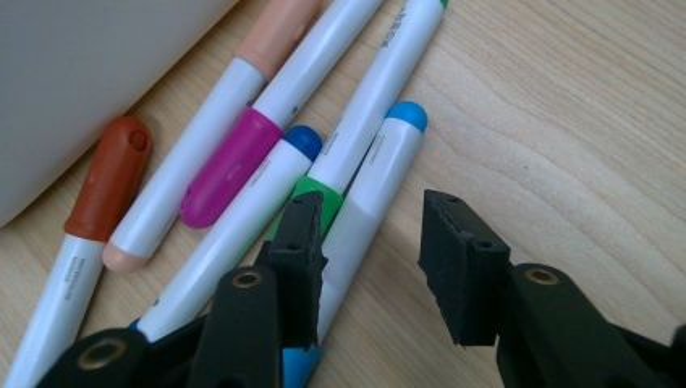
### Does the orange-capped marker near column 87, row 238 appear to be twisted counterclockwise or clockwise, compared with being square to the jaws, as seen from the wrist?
clockwise

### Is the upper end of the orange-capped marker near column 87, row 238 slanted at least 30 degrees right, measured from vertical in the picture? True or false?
false

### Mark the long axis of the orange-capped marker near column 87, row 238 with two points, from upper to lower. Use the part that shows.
column 132, row 117 and column 31, row 385

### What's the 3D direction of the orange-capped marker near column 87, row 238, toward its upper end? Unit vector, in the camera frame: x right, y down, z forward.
x=0.30, y=-0.95, z=0.08

